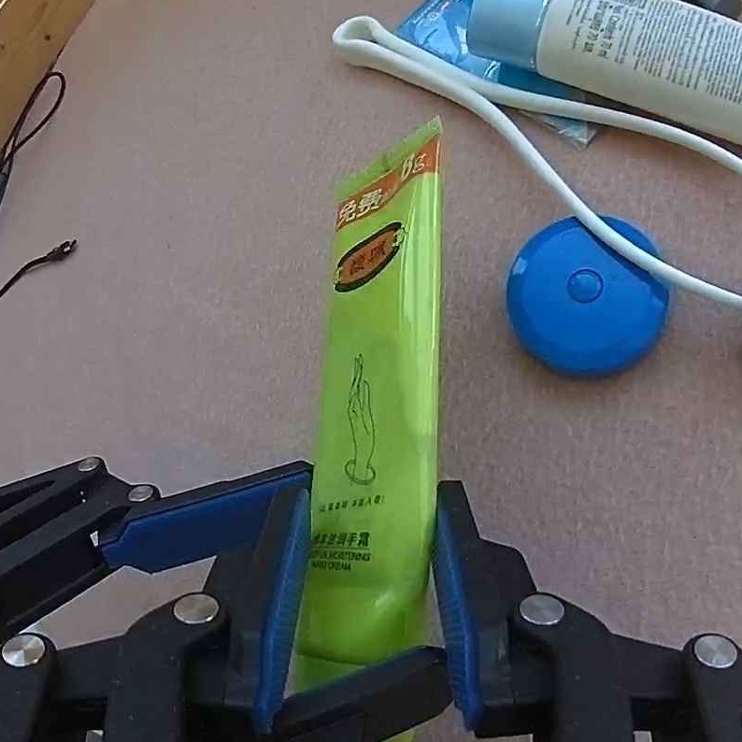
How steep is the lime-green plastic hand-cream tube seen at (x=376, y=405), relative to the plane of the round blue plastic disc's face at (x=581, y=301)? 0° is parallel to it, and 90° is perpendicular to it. 6°
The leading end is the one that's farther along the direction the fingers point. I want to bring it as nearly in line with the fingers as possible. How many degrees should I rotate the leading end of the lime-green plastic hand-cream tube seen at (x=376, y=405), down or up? turn it 53° down
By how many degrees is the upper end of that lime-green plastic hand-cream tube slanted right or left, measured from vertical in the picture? 4° right
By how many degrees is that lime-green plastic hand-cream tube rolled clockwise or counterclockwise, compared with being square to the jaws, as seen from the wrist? 5° clockwise
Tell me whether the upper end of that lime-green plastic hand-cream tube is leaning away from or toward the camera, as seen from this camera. away from the camera
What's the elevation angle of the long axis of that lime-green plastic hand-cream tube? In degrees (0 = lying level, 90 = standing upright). 5°
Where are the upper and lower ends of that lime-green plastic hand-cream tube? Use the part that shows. (x=393, y=115) and (x=356, y=694)
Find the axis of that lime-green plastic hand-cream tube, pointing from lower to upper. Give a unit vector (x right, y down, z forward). x=0.06, y=-0.94, z=0.34
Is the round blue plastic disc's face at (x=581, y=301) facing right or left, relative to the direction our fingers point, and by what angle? 31° left
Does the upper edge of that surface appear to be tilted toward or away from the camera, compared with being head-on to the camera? away from the camera
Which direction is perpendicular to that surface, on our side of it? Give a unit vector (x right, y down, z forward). x=-0.45, y=-0.23, z=-0.86
